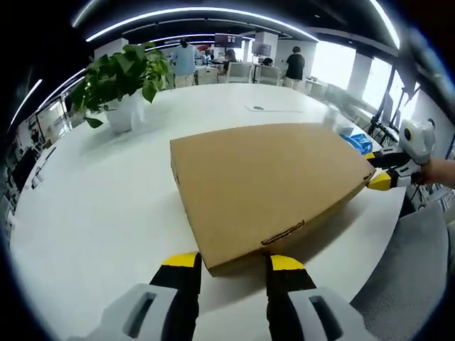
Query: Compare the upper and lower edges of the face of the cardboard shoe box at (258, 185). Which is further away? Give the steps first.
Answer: Normal (right, down, forward): (0.04, -0.71, -0.70)
Result: upper
